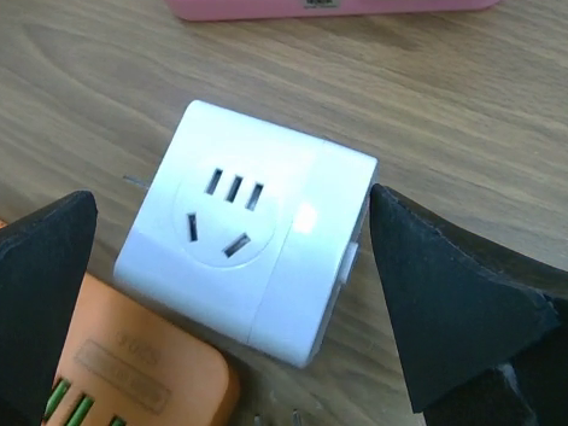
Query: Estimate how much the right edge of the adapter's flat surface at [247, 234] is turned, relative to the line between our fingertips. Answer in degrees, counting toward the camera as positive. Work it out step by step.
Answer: Normal (right, down, forward): x=-0.16, y=-0.19, z=-0.97
Line between the fingertips: x=1.00, y=-0.02, z=0.07
Result: 13
